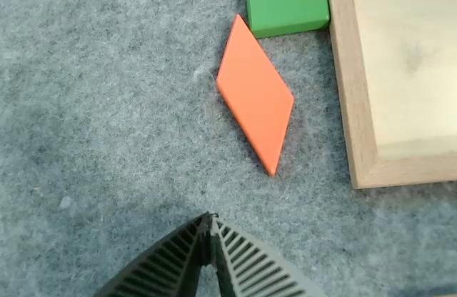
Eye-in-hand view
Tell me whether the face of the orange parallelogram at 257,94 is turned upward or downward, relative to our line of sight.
Up
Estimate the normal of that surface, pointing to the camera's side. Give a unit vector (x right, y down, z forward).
[-0.10, -0.23, -0.97]
